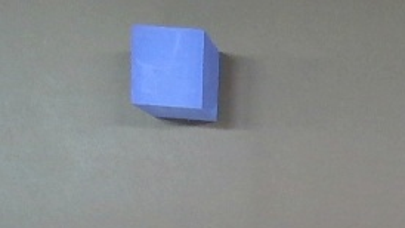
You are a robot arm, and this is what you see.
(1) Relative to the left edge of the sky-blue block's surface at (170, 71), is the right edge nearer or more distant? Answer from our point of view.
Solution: Nearer.
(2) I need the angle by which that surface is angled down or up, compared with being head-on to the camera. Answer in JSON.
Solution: {"direction": "up", "degrees": 9}
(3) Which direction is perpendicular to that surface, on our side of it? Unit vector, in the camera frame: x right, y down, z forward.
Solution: [-0.19, -0.09, -0.98]
